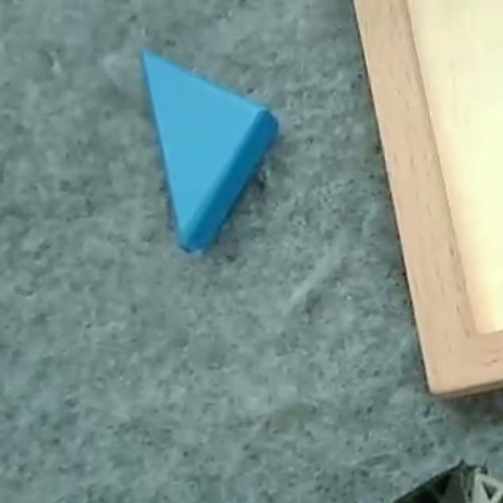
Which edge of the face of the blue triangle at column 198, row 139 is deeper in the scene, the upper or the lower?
The upper edge

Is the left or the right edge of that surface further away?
The left edge

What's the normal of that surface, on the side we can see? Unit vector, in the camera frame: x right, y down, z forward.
(-0.43, -0.31, -0.85)

